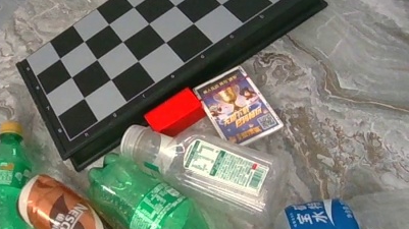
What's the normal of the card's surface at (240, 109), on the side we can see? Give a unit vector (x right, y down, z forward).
[-0.14, -0.45, -0.88]
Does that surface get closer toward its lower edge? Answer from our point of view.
Yes.
